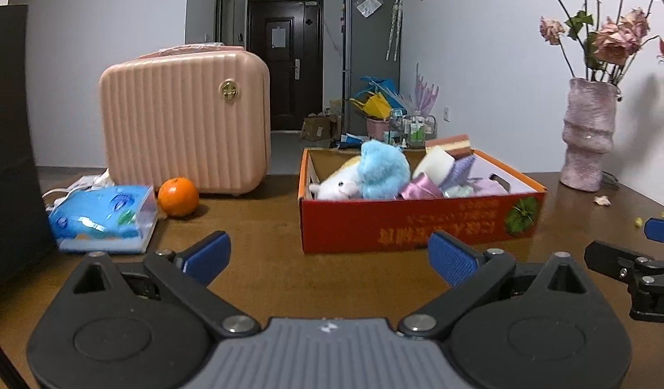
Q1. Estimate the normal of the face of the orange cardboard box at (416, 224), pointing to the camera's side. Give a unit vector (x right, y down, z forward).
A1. [0.05, 0.43, -0.90]

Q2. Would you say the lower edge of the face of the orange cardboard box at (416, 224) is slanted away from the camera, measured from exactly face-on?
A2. Yes

